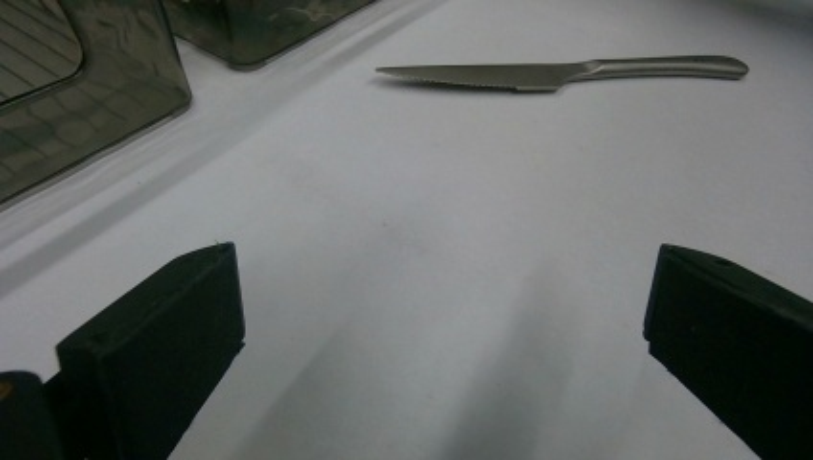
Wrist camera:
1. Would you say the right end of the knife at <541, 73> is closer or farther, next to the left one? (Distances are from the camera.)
Farther.
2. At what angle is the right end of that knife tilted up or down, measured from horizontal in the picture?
Up by 2°.
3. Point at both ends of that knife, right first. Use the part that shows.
<748, 64> and <377, 80>
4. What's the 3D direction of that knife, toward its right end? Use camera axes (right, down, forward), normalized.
[0.96, -0.14, 0.25]
